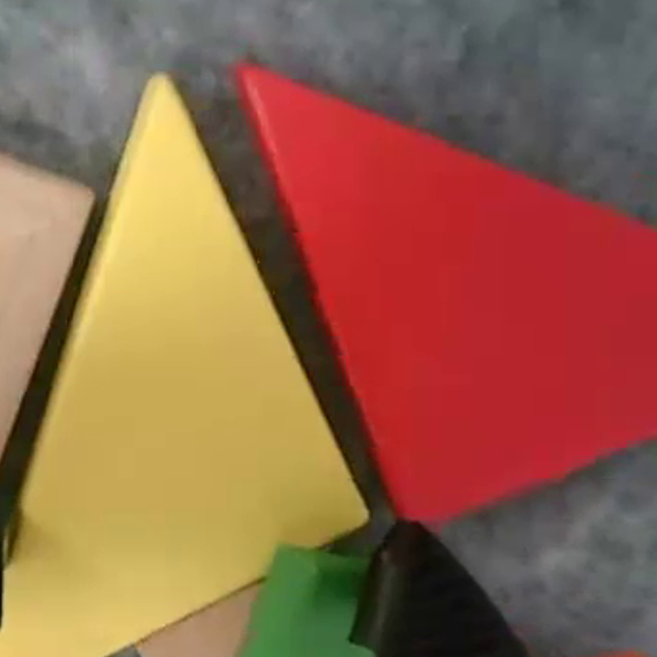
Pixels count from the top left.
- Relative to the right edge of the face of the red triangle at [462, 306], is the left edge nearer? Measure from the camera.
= Yes
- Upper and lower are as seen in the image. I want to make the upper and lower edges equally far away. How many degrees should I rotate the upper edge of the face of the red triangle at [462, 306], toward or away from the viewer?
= Turn it 14° away from the viewer
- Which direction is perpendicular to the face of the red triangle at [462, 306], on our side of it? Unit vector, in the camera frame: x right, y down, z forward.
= [0.30, 0.24, -0.92]
